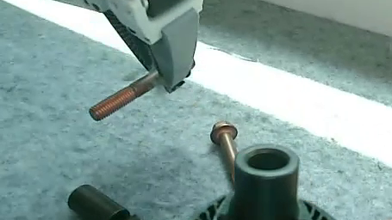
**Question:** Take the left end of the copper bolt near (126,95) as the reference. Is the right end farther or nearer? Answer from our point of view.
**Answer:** Farther

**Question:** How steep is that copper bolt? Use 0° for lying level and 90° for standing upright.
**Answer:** 7 degrees

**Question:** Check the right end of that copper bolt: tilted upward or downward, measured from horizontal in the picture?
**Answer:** Upward

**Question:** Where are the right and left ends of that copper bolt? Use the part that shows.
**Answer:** (159,74) and (92,117)

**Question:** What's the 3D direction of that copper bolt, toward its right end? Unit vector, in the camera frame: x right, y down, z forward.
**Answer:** (0.71, -0.55, 0.43)

